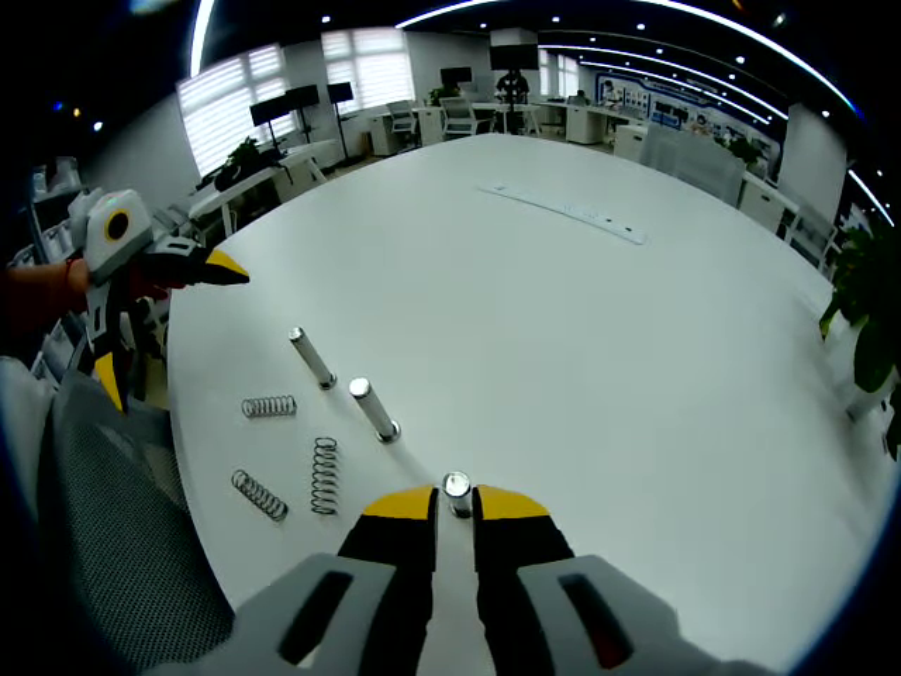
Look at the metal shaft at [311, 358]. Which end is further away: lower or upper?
Lower.
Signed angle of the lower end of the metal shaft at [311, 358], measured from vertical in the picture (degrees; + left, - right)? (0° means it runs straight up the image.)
-34
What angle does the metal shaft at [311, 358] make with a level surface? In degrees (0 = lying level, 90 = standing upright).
89 degrees.
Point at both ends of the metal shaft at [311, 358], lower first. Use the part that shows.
[331, 386] and [292, 328]
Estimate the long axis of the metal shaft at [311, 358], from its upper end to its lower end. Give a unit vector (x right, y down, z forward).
[0.09, 0.66, 0.74]
